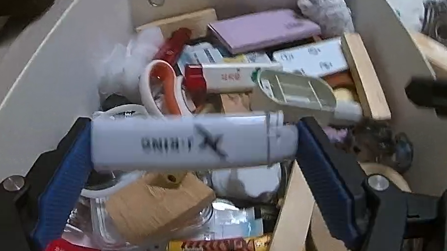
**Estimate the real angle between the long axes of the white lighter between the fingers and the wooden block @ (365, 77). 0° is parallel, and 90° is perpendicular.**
82°

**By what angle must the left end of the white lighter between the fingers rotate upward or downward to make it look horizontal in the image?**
Turn it upward by 3°

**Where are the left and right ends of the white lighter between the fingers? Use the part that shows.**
(91, 145) and (297, 135)

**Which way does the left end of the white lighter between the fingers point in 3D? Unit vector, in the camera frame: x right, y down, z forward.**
[-0.99, 0.06, -0.12]

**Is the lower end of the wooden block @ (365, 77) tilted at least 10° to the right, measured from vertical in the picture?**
Yes

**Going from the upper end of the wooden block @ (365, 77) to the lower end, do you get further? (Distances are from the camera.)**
No

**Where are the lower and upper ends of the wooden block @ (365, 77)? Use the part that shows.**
(380, 123) and (347, 32)

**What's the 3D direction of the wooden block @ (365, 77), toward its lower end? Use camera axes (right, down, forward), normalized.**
[-0.03, 0.84, -0.54]

